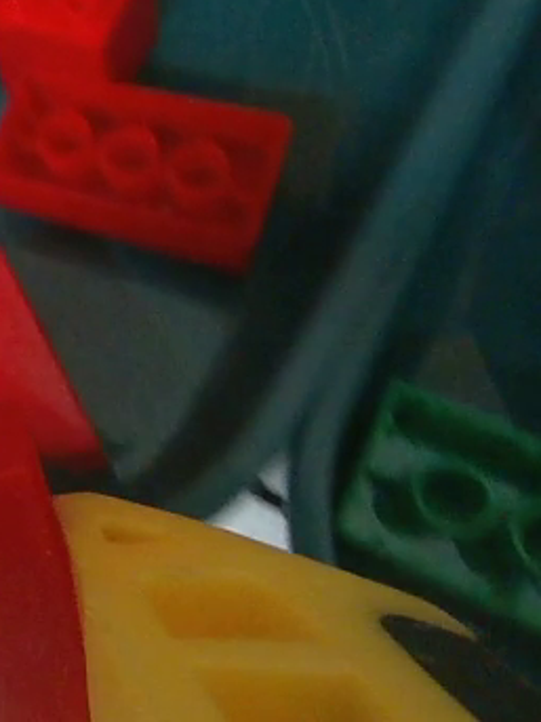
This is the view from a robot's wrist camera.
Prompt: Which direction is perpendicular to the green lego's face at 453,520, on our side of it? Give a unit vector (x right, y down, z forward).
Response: (0.19, -0.27, -0.94)

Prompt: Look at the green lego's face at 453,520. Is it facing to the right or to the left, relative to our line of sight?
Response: Right

